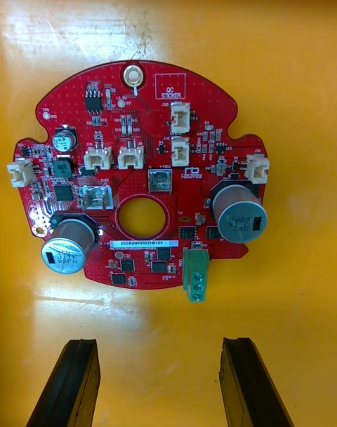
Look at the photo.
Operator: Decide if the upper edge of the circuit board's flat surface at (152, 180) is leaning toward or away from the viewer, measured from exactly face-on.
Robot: Toward the viewer.
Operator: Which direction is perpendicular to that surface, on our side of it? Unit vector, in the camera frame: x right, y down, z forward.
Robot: (0.03, 0.47, -0.88)
